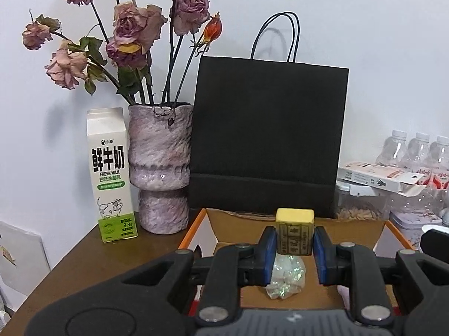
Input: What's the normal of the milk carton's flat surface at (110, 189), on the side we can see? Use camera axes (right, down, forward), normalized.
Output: [0.46, 0.24, -0.85]
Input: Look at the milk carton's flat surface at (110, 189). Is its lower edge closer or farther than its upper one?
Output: Farther
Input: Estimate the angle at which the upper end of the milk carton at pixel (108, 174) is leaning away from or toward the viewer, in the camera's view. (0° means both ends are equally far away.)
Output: Toward the viewer by 15°
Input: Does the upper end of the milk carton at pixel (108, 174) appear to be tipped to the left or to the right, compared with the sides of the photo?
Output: To the left
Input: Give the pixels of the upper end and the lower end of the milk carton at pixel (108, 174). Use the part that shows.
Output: (102, 108) and (121, 239)
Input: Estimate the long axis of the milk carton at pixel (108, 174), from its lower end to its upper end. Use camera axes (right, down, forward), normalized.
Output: [-0.04, -0.97, -0.25]
